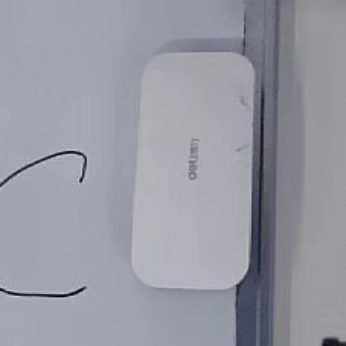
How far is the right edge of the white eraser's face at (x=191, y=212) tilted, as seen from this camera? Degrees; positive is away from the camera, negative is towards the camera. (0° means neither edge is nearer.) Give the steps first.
Normal (right, down, forward): [-0.09, -0.22, -0.97]
Result: -4

